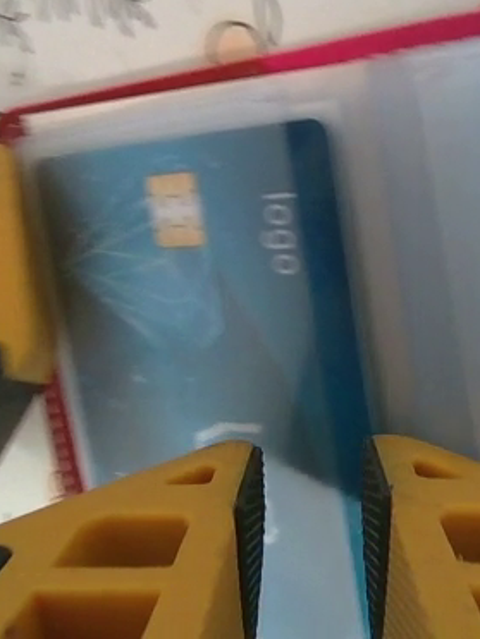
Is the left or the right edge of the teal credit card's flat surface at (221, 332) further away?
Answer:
Left.
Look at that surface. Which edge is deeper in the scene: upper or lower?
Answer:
Lower.
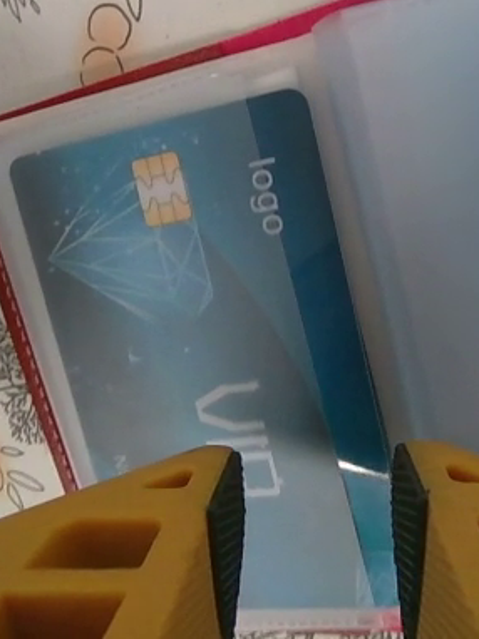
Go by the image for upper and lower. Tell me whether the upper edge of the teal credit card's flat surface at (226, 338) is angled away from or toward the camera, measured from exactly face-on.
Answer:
Toward.
